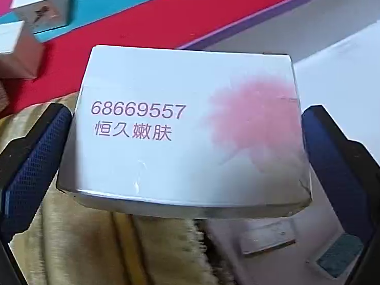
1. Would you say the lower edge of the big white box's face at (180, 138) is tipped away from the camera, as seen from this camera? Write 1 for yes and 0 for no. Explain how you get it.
Normal (right, down, forward): [0.01, -0.31, -0.95]
Result: 0
